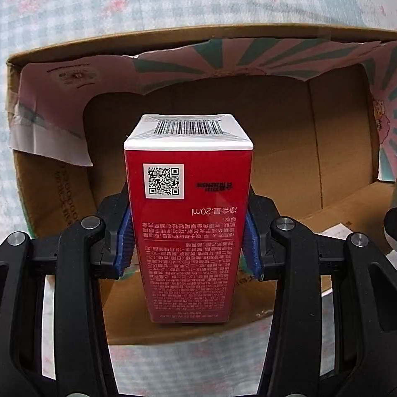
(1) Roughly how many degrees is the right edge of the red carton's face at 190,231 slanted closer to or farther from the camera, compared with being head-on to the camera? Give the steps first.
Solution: Normal (right, down, forward): (0.07, 0.54, -0.84)
Result: 3 degrees farther.
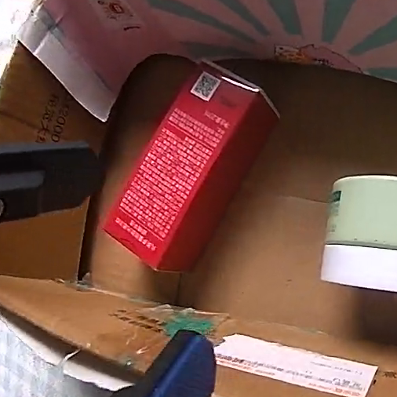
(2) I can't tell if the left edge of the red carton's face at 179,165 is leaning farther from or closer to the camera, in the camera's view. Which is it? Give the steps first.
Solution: Normal (right, down, forward): (-0.42, -0.18, -0.89)
Result: Farther.
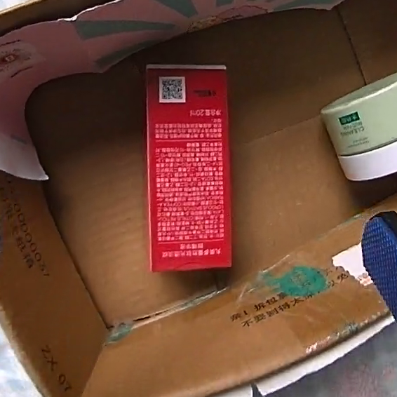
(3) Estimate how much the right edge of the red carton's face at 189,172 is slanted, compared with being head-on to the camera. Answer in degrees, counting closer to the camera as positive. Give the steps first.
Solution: Normal (right, down, forward): (0.19, 0.09, -0.98)
Result: -9
